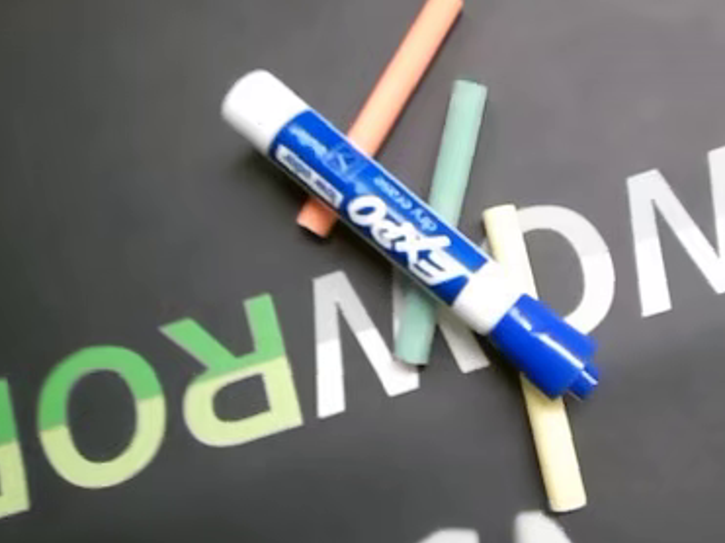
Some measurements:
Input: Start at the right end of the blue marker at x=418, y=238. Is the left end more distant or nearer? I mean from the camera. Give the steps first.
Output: Ends: left x=235, y=83; right x=593, y=388
Axis, right to left (right, down, forward): [-0.73, -0.65, 0.21]
Result: more distant
